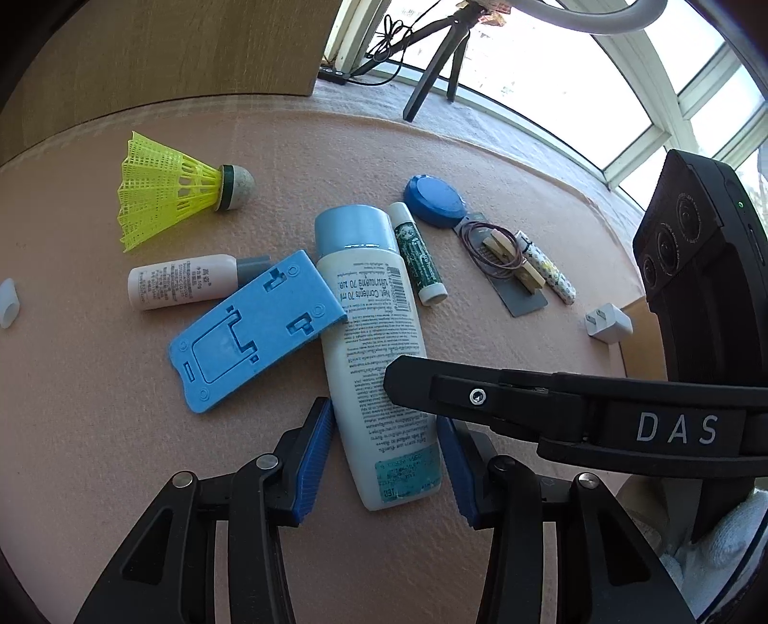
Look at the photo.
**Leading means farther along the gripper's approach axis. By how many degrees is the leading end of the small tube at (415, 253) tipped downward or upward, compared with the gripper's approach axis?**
Up by 57°.

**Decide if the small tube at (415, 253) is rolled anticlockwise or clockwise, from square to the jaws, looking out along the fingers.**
Anticlockwise.

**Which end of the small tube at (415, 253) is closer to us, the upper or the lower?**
Lower.

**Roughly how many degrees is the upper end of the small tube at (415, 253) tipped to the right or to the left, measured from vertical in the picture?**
Left by 23°.

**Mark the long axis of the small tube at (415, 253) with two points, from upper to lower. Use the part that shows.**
(393, 203) and (435, 304)

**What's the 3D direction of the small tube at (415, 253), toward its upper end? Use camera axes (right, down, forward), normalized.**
[-0.29, -0.89, 0.34]

